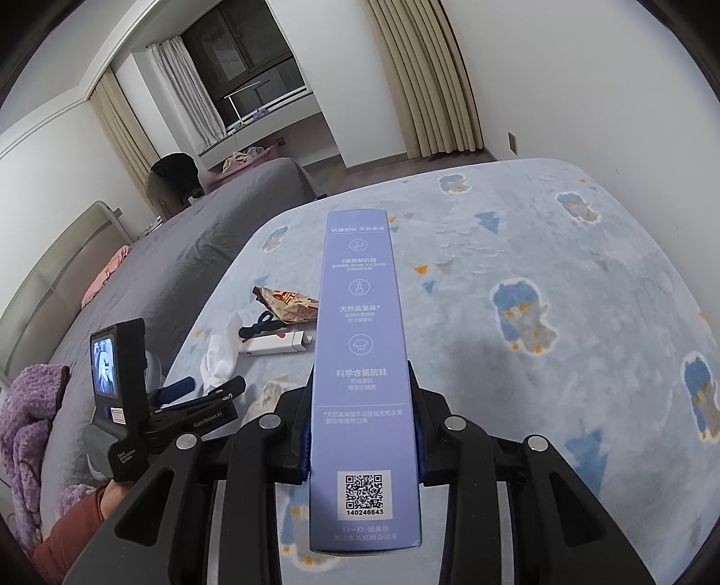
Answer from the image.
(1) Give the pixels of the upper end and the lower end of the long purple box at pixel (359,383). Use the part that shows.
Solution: (353,209) and (366,554)
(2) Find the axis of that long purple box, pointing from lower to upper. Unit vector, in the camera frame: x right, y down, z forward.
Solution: x=-0.03, y=-0.75, z=0.66
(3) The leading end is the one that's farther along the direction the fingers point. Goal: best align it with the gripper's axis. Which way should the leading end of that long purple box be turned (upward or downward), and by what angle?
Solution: turn it downward by 37°
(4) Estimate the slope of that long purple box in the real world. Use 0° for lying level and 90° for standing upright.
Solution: 7°
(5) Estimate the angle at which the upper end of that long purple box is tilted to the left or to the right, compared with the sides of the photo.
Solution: to the left by 2°
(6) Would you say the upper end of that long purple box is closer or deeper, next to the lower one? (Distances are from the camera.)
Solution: deeper
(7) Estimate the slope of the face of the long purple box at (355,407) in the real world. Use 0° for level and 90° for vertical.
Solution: 19°
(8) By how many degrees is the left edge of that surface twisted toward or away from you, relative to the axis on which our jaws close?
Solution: away from me by 1°
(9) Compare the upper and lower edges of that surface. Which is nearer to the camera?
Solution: the lower edge
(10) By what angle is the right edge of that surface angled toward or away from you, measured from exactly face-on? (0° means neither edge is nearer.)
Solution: toward me by 2°
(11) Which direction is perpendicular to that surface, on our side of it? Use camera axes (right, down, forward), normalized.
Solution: x=-0.02, y=-0.66, z=-0.75
